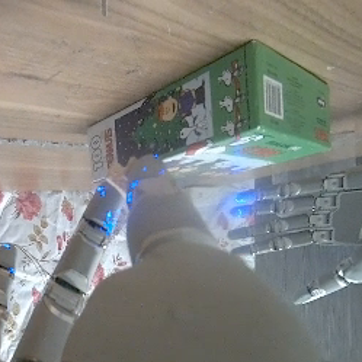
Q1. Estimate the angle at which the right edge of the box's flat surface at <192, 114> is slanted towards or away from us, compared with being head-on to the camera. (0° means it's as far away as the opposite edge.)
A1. 31 degrees towards

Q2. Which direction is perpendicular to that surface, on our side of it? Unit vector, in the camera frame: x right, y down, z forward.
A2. (-0.51, -0.04, -0.86)

